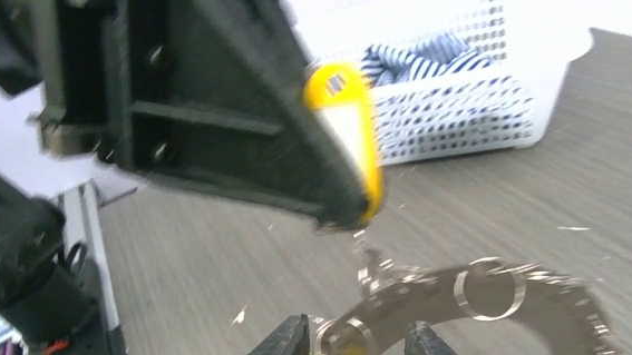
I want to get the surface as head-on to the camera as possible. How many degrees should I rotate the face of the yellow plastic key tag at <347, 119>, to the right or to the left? turn it right by 28°
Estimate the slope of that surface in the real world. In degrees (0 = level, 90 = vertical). 63°
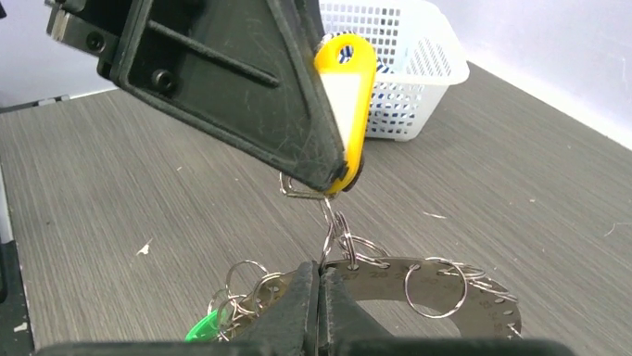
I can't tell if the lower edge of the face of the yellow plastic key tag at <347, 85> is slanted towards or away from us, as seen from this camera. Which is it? towards
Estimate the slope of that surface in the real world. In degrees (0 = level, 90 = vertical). 49°
